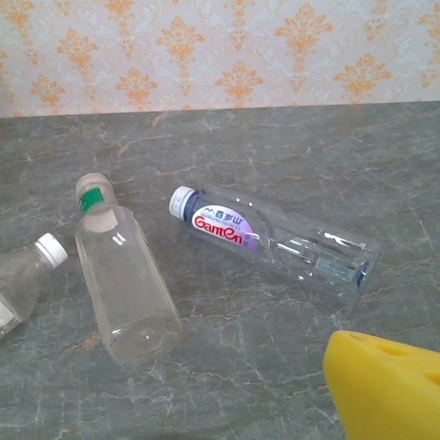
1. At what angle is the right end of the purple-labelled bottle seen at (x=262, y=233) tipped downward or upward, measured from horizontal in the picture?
22° downward.
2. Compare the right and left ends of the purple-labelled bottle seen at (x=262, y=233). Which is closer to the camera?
The right end.
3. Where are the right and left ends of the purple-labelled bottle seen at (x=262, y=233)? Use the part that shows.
(x=368, y=277) and (x=171, y=196)
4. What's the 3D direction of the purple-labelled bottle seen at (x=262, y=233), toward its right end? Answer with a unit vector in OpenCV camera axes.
[0.89, 0.38, -0.27]
